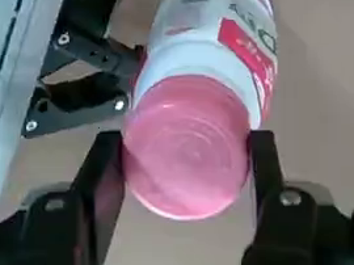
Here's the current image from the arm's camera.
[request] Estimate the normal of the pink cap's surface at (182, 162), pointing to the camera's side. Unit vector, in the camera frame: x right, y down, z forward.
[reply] x=-0.14, y=0.28, z=-0.95
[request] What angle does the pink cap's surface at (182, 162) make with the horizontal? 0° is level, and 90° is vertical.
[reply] 9°
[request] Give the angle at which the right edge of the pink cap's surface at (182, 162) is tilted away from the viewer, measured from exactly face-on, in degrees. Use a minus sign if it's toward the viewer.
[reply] -8
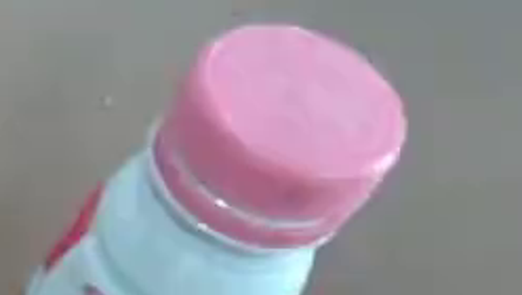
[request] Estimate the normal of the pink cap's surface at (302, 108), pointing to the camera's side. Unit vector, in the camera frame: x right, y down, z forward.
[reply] x=0.43, y=-0.60, z=-0.67
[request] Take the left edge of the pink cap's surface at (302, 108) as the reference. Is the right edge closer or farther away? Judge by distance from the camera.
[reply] farther away
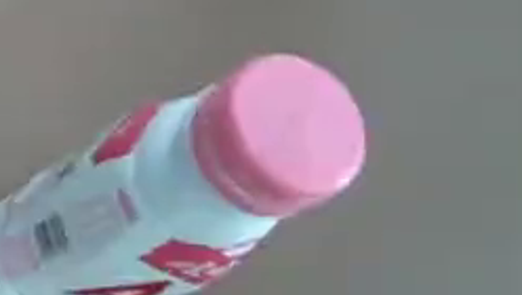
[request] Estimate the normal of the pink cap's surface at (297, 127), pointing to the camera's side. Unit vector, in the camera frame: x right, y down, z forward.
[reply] x=0.54, y=-0.26, z=-0.80
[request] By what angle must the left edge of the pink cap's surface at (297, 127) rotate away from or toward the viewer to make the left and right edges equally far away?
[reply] turn it away from the viewer by 37°
